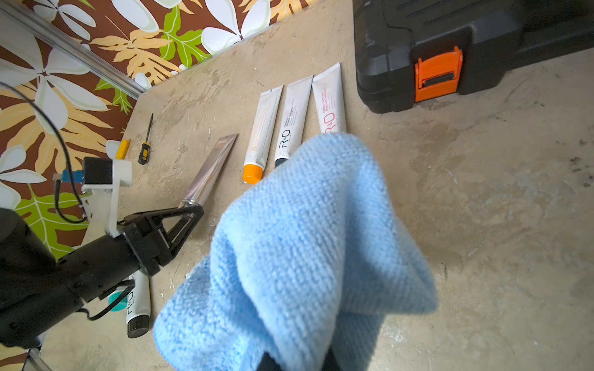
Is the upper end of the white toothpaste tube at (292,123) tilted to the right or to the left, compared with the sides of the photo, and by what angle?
12 degrees to the right.
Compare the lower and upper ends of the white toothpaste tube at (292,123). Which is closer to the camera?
The lower end.
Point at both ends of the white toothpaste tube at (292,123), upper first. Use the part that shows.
(302,72) and (282,168)
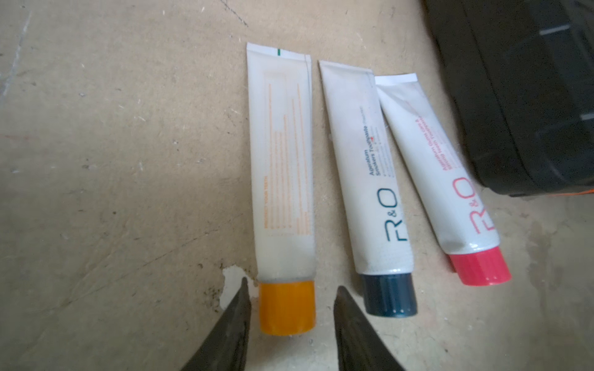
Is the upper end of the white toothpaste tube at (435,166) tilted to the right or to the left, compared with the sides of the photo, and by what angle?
26 degrees to the left.
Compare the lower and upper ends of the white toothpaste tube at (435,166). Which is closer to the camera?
The lower end.
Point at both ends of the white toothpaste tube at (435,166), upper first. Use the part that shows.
(387,68) and (492,284)
